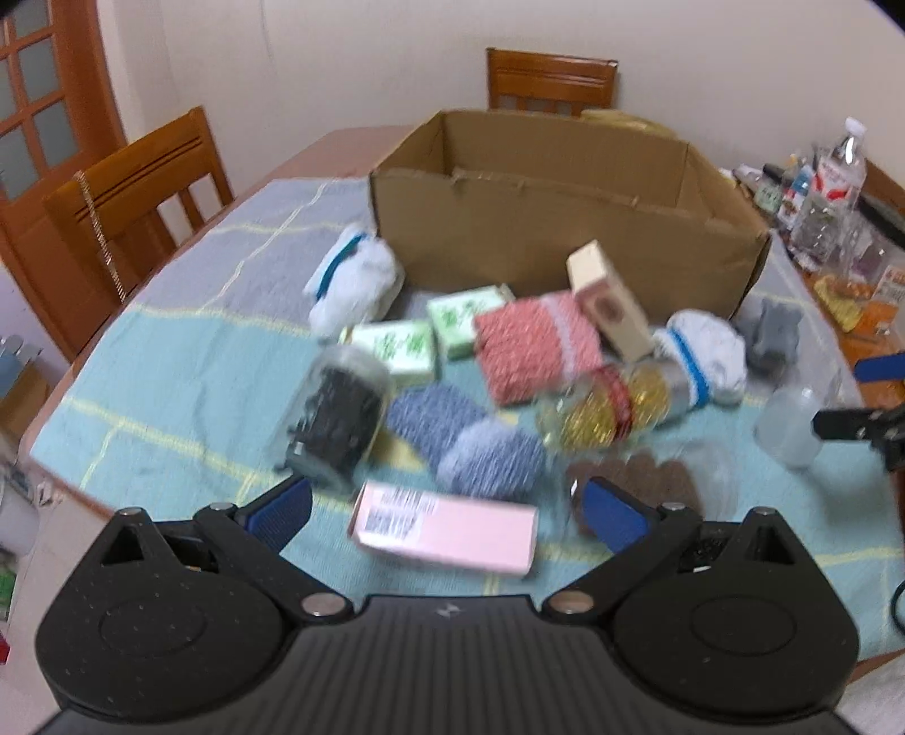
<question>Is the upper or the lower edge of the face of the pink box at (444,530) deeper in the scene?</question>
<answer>the upper edge</answer>
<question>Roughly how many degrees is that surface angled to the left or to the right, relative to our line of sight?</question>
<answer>to the left by 2 degrees</answer>
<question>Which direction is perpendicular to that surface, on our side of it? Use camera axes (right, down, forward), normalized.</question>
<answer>x=-0.02, y=-0.54, z=-0.84</answer>
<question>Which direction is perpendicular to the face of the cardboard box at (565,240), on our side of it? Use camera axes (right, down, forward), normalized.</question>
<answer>x=-0.24, y=0.75, z=-0.62</answer>
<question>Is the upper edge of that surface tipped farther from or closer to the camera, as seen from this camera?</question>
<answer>closer to the camera</answer>
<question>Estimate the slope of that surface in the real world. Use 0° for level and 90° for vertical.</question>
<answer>87 degrees</answer>
